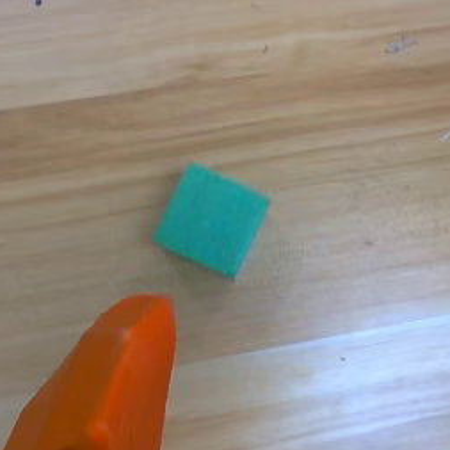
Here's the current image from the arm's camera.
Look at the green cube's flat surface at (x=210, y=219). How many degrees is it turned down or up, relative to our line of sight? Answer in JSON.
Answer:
{"direction": "up", "degrees": 7}
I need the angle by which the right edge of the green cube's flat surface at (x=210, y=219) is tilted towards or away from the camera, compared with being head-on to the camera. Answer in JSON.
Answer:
{"direction": "towards", "degrees": 2}
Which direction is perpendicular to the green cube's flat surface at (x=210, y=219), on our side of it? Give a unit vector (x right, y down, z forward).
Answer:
(-0.02, -0.12, -0.99)
